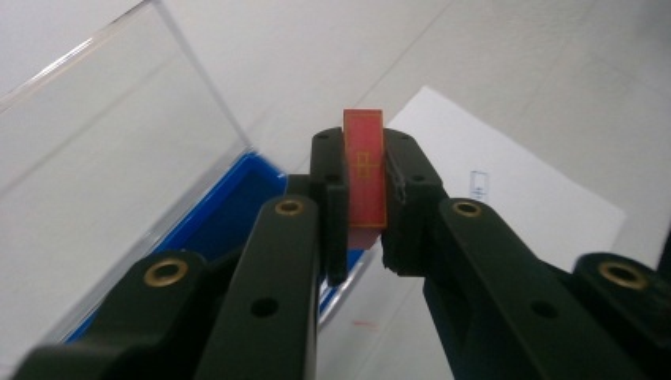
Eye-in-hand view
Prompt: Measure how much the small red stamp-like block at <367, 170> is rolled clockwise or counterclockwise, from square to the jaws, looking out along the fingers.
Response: 3 degrees counterclockwise.

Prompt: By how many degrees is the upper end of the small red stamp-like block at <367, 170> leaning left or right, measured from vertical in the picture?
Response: 4 degrees left.

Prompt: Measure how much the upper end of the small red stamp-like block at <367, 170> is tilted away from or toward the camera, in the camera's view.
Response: 19 degrees away.

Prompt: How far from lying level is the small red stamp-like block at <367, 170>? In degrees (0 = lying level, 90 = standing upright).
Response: 8 degrees.

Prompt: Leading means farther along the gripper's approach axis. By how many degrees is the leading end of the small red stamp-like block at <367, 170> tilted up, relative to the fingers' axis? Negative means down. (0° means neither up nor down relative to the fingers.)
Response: 57

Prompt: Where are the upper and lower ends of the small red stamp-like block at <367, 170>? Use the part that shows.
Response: <362, 108> and <371, 230>

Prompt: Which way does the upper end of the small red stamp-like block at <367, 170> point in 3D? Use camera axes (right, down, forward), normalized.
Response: [-0.05, -0.96, 0.26]

